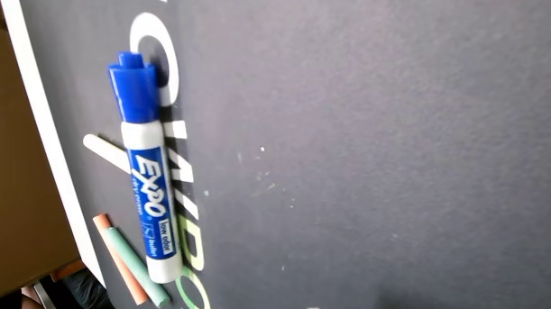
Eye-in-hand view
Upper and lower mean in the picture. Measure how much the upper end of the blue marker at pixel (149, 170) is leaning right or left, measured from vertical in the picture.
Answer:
Left by 10°.
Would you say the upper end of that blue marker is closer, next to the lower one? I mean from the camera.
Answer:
Yes.
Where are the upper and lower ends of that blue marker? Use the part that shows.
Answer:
(129, 52) and (168, 281)
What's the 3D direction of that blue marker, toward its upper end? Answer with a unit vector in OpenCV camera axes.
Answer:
[0.02, -0.93, -0.36]
